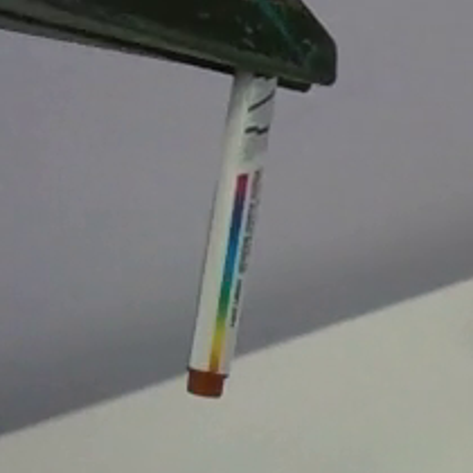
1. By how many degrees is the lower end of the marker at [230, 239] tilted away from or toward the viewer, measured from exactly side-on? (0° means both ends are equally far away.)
toward the viewer by 3 deg
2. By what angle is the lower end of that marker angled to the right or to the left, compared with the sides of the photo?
to the left by 9 deg
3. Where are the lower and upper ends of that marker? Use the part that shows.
[205, 396] and [256, 75]
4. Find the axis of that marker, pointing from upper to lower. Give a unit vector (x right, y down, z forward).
(-0.21, 0.98, -0.05)
